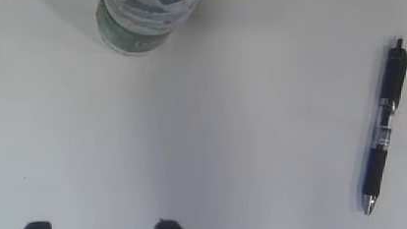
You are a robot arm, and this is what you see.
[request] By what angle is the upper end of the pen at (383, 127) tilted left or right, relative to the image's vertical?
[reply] right by 11 deg
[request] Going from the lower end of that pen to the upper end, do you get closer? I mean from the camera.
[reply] no
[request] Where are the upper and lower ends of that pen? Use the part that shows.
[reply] (401, 38) and (365, 213)
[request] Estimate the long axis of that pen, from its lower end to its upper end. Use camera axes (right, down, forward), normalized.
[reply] x=0.20, y=-0.97, z=0.11
